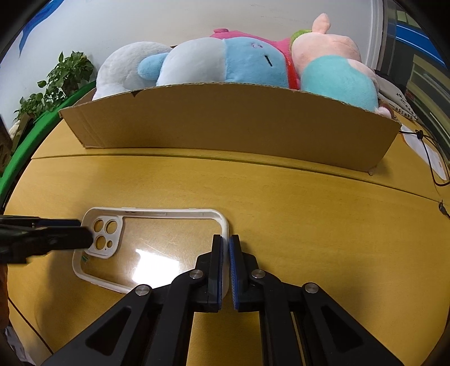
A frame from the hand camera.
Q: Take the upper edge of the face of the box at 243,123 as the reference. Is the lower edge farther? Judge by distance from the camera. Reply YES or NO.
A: YES
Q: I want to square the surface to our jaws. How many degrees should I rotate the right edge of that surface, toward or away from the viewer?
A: turn it 10 degrees away from the viewer
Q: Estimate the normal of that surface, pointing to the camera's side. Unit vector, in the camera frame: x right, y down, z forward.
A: x=-0.18, y=0.84, z=-0.52
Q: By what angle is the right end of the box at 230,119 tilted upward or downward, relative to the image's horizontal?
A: 4 degrees down
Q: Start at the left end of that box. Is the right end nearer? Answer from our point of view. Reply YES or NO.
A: YES
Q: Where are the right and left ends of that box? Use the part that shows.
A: 395,158 and 60,132
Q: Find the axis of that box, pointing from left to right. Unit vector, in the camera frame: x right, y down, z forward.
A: x=0.98, y=0.13, z=-0.13
